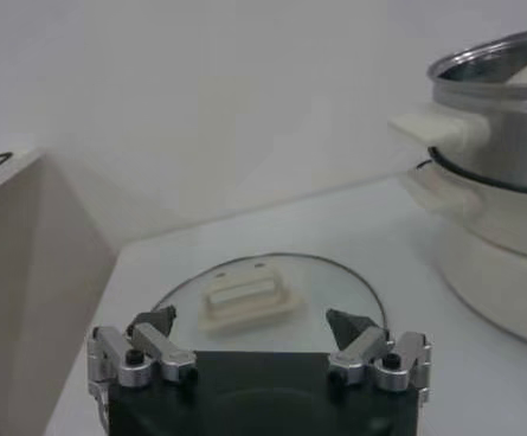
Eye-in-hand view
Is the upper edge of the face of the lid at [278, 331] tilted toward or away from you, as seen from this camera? away
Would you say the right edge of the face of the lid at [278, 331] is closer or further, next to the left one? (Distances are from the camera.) closer
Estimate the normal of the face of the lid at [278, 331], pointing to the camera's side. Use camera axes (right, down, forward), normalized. x=-0.20, y=-0.86, z=-0.46
